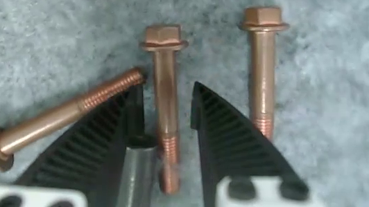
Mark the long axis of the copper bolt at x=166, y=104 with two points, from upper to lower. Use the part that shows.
x=161, y=24 and x=172, y=194

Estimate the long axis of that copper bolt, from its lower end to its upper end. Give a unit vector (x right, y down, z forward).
[-0.05, -0.94, -0.35]

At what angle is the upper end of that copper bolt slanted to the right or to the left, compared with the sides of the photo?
left by 4°

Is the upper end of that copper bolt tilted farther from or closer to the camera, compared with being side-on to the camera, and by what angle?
closer by 22°

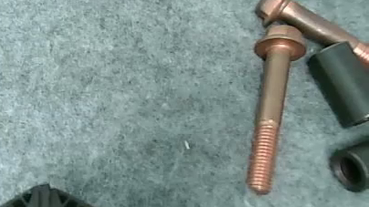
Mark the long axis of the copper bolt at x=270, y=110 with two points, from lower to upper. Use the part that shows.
x=257, y=193 and x=283, y=25

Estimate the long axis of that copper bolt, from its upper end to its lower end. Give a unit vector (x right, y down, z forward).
[-0.18, 0.90, -0.40]

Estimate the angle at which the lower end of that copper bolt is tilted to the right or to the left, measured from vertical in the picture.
left by 9°

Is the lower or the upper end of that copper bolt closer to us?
lower

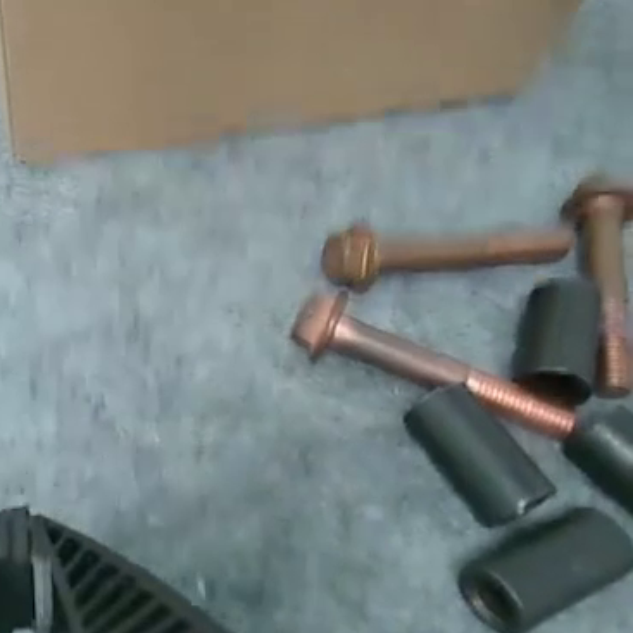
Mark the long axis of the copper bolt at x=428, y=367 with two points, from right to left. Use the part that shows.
x=575, y=425 and x=298, y=315

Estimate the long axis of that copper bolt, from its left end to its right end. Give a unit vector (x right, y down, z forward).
[0.92, 0.39, 0.05]

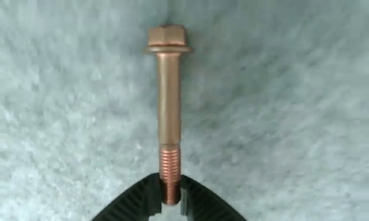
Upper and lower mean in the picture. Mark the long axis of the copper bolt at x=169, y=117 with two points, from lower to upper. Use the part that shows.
x=170, y=205 and x=168, y=25

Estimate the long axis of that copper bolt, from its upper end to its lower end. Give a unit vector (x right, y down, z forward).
[-0.01, 0.95, 0.30]

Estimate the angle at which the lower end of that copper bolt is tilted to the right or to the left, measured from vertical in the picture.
right by 1°

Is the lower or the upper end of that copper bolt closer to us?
upper

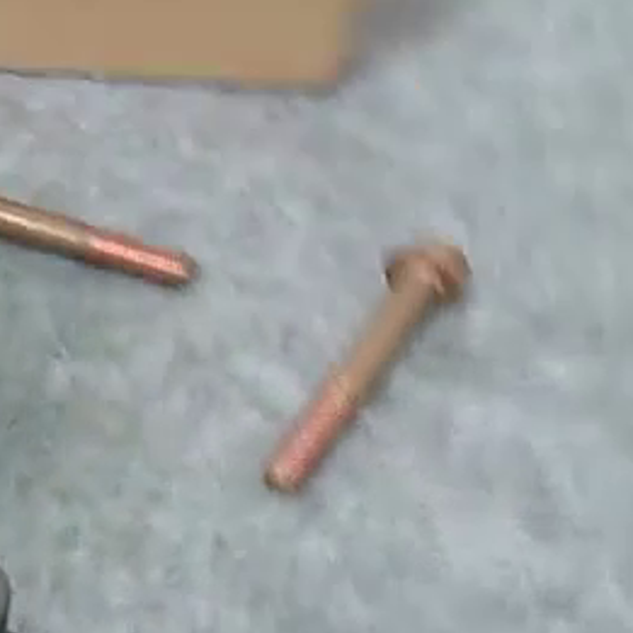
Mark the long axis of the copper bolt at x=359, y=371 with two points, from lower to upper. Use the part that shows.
x=275, y=490 and x=449, y=243

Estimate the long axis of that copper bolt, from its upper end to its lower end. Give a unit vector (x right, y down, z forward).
[-0.49, 0.71, -0.51]

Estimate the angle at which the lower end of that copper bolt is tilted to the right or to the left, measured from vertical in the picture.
left by 35°

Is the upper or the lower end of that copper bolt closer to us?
lower

